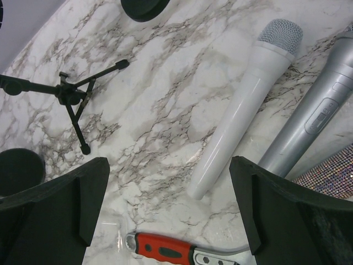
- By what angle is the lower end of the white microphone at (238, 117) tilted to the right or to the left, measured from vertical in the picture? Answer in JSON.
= {"direction": "left", "degrees": 29}
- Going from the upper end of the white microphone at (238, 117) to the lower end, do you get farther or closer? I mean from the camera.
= Farther
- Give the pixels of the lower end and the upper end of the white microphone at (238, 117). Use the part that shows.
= (193, 198) and (290, 21)
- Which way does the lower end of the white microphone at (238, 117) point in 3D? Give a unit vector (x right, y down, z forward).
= [-0.39, 0.86, 0.33]
